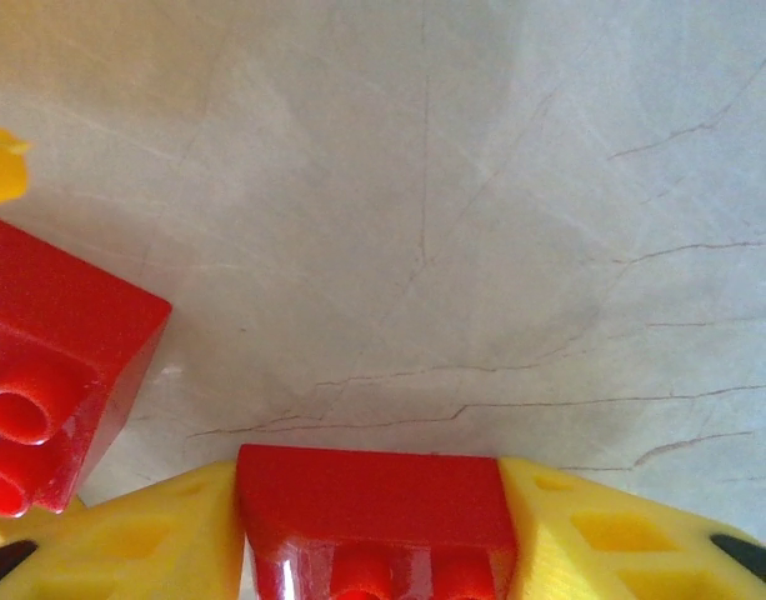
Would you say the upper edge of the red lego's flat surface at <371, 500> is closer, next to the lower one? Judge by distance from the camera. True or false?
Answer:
False
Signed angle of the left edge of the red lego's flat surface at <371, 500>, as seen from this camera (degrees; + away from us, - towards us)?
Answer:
-3
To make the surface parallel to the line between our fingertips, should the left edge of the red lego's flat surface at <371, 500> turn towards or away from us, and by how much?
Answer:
Turn it away from us by 2 degrees
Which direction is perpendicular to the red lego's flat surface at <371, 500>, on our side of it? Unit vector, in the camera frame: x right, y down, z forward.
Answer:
(0.05, -0.82, -0.57)
